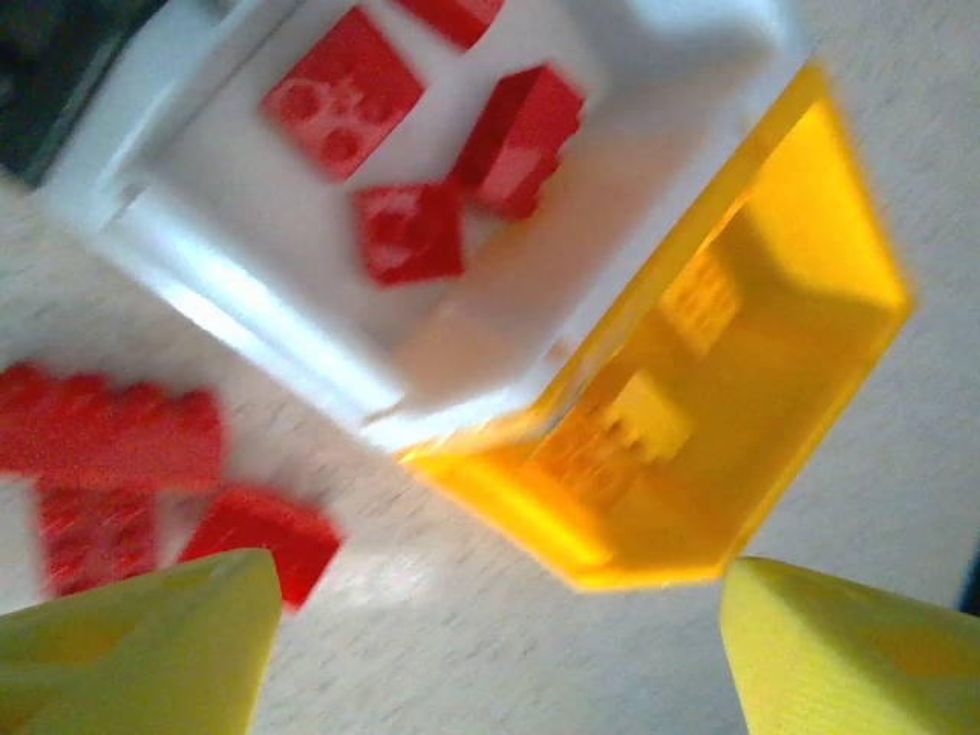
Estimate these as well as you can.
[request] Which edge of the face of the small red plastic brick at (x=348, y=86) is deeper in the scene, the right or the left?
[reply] Right
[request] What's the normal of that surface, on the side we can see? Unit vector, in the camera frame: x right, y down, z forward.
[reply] [0.40, 0.27, -0.88]
